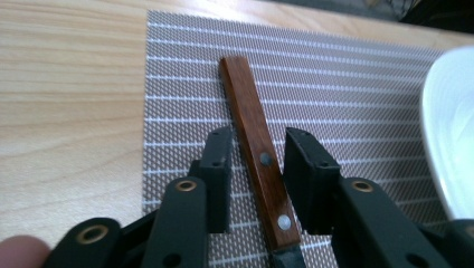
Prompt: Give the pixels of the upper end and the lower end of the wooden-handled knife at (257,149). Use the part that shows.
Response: (232,55) and (285,249)

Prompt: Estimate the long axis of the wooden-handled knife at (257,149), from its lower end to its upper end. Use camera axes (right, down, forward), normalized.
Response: [-0.21, -0.89, 0.40]

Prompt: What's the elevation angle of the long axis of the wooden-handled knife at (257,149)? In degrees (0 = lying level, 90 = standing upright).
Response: 1°

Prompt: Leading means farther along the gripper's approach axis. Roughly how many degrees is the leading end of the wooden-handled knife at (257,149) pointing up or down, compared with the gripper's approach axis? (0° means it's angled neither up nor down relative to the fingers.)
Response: 48° up

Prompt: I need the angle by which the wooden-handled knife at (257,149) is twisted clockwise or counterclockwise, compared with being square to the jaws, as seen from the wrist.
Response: 16° counterclockwise

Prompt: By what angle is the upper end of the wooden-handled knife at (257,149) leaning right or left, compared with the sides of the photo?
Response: 15° left

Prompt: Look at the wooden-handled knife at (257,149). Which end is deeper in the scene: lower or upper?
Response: Upper

